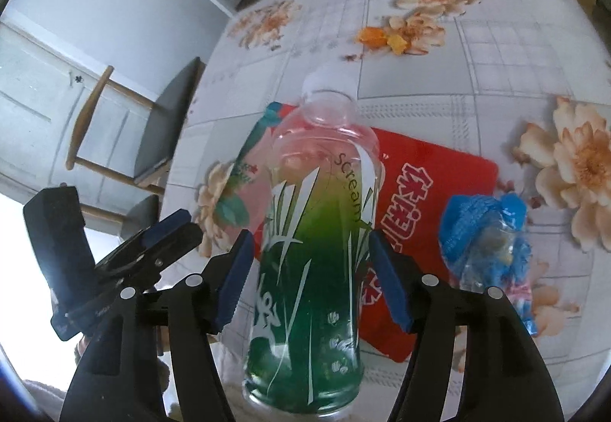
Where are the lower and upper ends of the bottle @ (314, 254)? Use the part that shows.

(292, 412) and (332, 90)

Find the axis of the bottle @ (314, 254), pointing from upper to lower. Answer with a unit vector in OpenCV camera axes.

(-0.13, 0.98, -0.16)

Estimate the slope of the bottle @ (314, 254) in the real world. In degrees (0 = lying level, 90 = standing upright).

1 degree

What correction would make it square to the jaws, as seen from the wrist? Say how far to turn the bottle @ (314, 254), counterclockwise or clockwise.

turn it 8 degrees CCW

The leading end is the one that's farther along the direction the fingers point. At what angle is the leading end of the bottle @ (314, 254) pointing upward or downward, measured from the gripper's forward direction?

57 degrees up

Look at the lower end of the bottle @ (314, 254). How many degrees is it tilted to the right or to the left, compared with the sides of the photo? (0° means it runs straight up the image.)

7 degrees left

